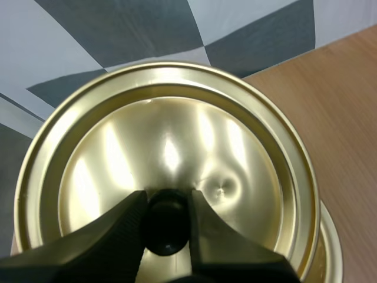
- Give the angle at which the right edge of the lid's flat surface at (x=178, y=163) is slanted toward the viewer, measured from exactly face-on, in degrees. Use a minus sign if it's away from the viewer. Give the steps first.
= Normal (right, down, forward): (-0.02, -0.10, -0.99)
Result: 4
